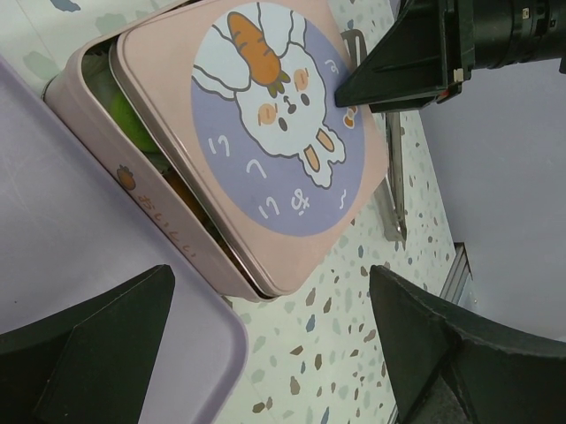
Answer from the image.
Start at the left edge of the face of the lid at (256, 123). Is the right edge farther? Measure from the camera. Yep
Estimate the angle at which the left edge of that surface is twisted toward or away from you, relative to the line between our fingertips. Toward by 42 deg
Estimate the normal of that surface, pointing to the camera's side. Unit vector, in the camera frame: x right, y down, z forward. [0.68, -0.07, -0.73]
